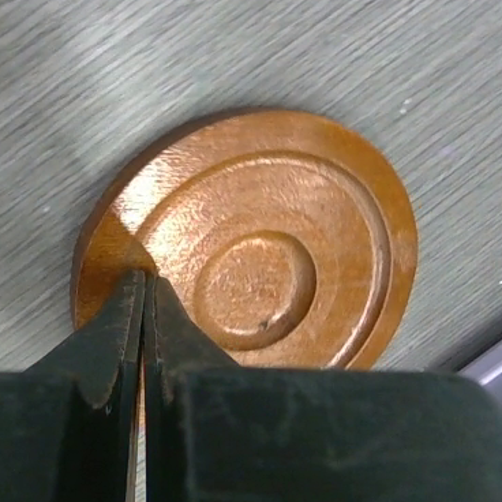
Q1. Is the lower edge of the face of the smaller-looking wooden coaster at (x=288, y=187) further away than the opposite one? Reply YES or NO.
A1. YES

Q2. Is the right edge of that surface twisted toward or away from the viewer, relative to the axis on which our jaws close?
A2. Away from the viewer.

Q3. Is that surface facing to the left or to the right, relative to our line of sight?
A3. To the right.

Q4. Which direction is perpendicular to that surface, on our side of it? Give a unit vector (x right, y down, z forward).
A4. x=0.40, y=0.35, z=-0.85

